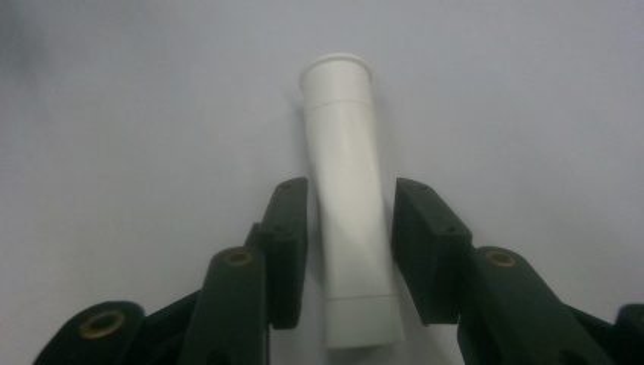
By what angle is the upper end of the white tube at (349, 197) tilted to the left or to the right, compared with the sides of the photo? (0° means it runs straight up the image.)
left by 6 degrees
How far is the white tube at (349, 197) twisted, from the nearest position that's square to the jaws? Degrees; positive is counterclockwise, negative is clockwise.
6
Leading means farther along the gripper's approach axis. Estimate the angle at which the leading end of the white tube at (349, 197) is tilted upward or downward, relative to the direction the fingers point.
up by 51 degrees
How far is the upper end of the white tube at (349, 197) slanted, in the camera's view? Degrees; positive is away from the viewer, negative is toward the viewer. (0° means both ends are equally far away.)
22
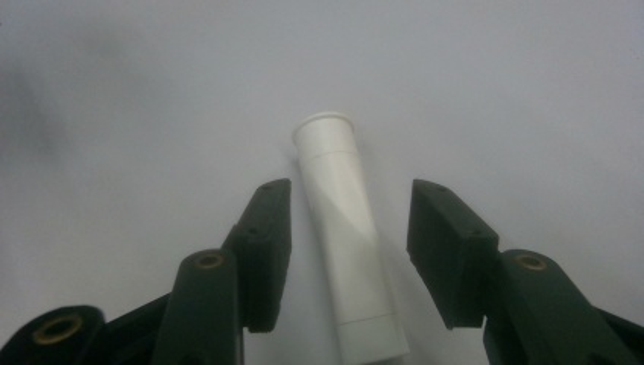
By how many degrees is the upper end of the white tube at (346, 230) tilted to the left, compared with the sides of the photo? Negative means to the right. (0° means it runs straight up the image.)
14
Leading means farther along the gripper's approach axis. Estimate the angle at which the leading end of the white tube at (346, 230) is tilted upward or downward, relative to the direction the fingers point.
up by 44 degrees
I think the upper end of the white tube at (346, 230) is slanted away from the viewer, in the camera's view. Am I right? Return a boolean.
true
